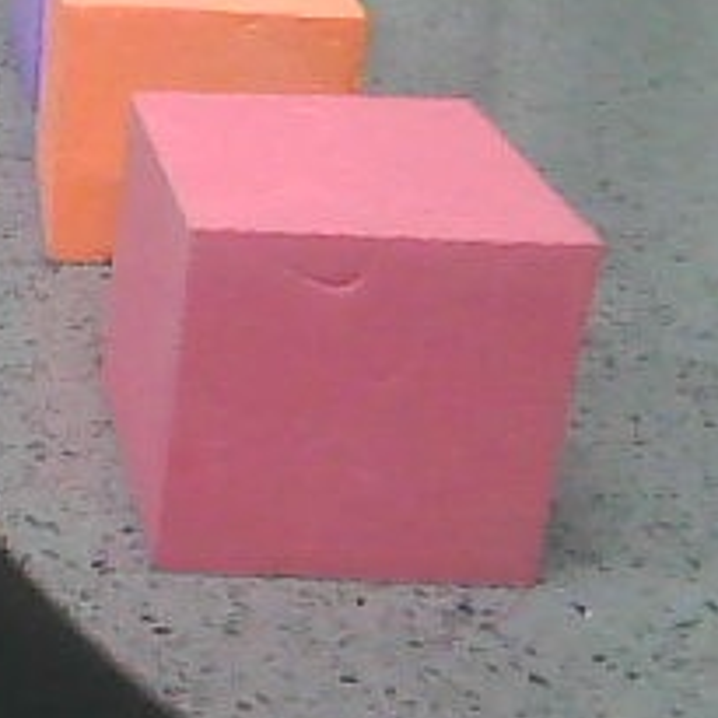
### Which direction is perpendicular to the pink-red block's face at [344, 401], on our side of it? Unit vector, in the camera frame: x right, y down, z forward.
x=0.22, y=0.44, z=-0.87

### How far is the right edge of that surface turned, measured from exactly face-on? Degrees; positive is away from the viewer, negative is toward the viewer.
13

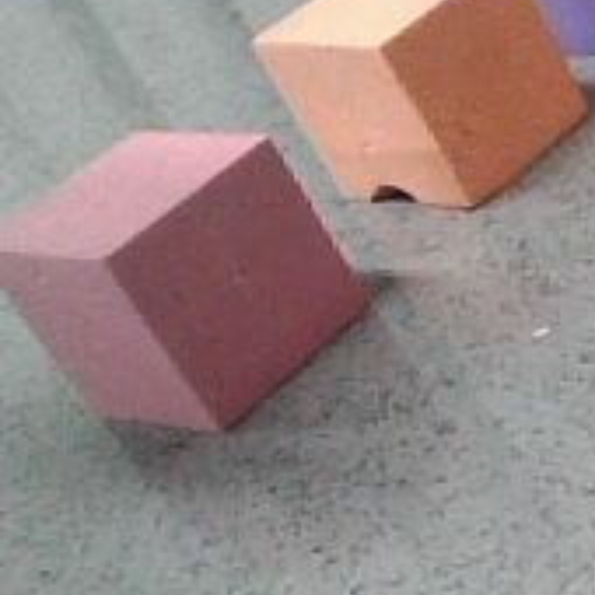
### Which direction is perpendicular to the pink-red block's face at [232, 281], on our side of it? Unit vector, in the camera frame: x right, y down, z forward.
x=0.57, y=0.11, z=-0.81

